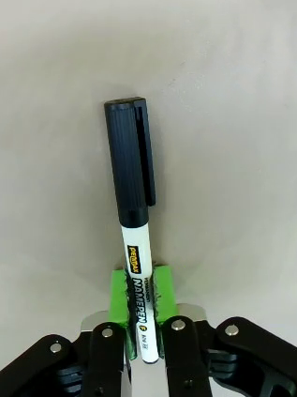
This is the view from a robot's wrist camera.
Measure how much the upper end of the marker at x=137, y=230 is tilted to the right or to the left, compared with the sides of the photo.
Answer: 4 deg left
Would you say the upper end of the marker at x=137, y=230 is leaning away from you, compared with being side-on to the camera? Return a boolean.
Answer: false
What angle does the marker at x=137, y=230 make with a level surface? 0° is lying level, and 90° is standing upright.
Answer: 3 deg
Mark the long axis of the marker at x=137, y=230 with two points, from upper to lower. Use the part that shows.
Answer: x=127, y=98 and x=146, y=363
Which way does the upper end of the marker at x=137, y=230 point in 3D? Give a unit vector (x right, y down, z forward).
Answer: [-0.06, -0.94, -0.34]
